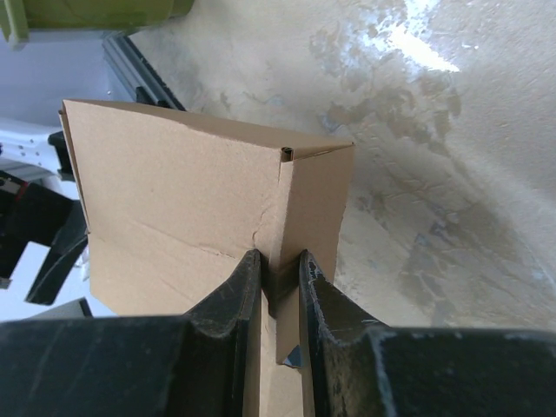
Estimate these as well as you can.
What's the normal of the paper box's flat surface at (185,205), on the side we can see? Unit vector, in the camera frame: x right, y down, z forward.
(-0.62, 0.23, -0.75)
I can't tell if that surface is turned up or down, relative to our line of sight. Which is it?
Down.
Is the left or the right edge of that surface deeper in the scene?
The left edge.
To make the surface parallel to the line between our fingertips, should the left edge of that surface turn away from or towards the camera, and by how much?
Turn it towards the camera by 37 degrees.
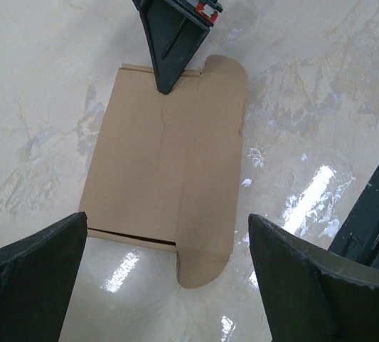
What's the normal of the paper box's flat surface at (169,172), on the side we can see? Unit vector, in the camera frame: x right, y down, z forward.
(-0.06, -0.28, -0.96)
